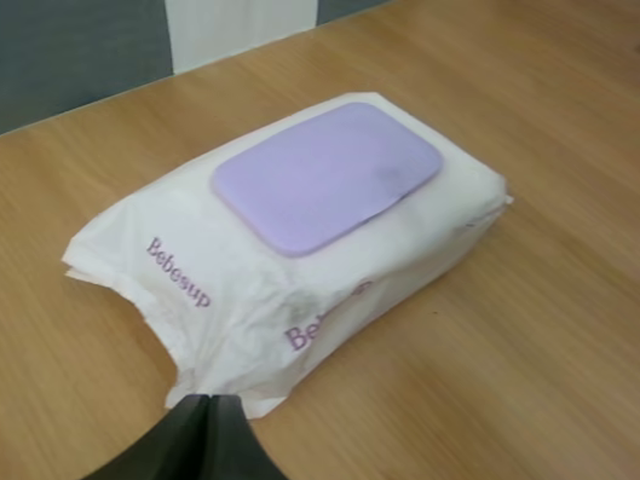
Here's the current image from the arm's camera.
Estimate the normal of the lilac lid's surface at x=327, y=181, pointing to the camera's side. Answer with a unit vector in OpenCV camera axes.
(0.27, -0.53, -0.81)
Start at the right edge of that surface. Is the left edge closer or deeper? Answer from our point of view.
closer
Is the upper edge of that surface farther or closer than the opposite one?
farther
